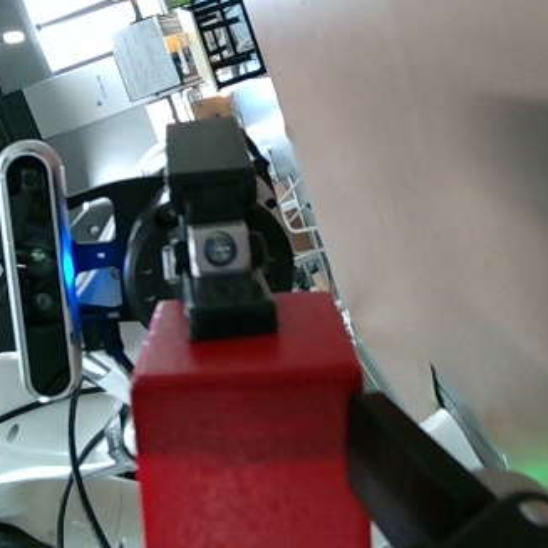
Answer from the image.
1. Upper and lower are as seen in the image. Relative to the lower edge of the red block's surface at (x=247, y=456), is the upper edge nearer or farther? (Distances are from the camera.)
nearer
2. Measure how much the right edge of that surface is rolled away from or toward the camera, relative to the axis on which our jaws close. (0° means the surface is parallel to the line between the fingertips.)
4° toward the camera
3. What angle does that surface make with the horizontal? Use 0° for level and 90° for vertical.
81°
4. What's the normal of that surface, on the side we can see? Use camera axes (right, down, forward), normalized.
[0.01, 0.30, -0.95]
